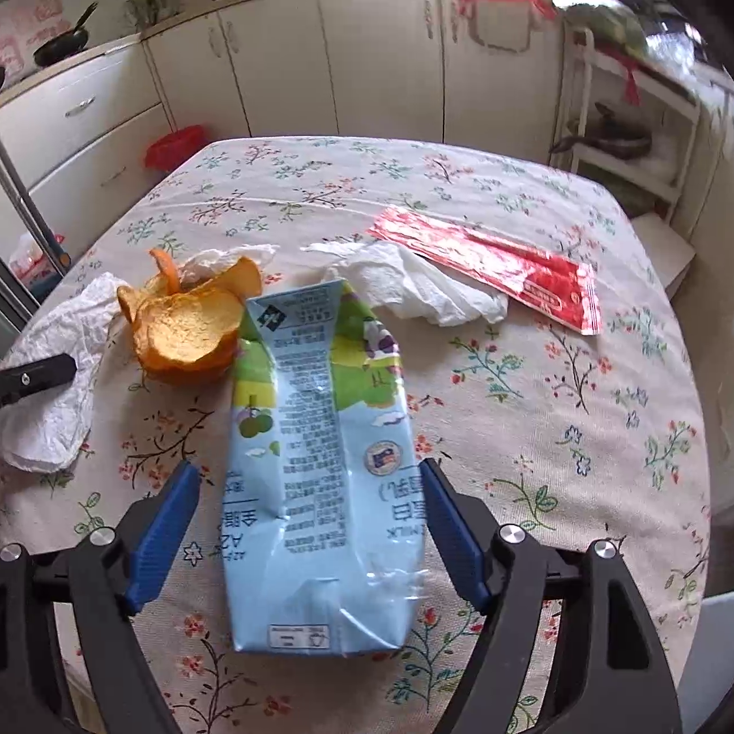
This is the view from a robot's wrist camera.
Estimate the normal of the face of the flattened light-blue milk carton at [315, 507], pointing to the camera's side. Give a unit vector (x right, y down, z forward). x=-0.06, y=-0.58, z=-0.81
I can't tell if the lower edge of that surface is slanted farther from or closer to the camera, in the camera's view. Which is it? Closer
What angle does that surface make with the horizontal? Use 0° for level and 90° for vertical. 3 deg
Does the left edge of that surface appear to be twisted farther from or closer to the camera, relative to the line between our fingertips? Farther
